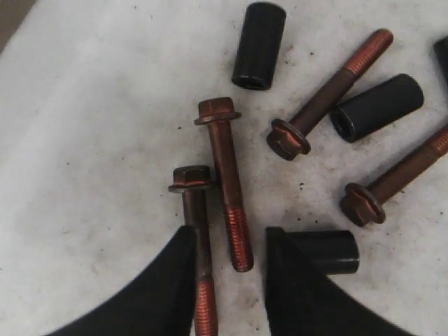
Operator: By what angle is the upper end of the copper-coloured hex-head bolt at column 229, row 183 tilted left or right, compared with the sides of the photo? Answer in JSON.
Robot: {"direction": "left", "degrees": 10}
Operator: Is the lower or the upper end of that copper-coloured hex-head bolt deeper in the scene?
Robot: lower
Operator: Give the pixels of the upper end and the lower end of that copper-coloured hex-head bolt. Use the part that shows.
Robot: column 214, row 99 and column 244, row 271
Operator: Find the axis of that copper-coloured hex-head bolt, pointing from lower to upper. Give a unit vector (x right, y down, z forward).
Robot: x=-0.17, y=-0.98, z=-0.10
